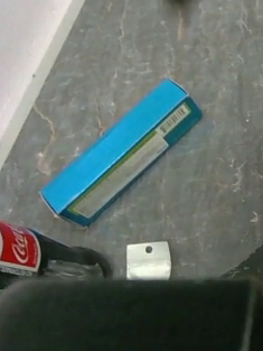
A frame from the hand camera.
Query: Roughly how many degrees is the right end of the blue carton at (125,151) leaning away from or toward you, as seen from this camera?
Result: 3° toward me
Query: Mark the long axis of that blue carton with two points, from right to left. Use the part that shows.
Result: (185,92) and (59,216)
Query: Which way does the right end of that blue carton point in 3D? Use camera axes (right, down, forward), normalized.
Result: [0.68, -0.73, -0.07]
